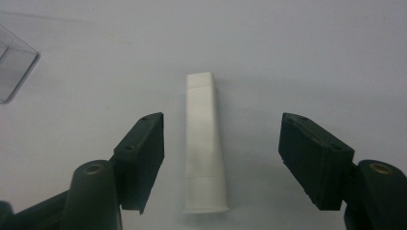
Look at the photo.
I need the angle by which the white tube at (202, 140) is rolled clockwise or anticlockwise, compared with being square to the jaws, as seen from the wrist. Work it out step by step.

Ends: upper (199, 73); lower (205, 212)
Axis, lower to upper (right, down, forward): (-0.04, -0.93, 0.36)
Fingers: (-0.01, -0.31, 0.95)
Result: 3° anticlockwise

